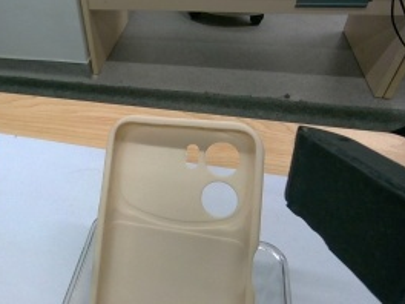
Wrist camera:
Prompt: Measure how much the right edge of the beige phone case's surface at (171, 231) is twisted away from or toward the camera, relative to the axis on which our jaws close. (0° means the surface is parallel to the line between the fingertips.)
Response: 12 degrees toward.

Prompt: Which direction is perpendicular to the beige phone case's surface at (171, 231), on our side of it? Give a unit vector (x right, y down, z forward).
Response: x=0.06, y=-0.13, z=-0.99

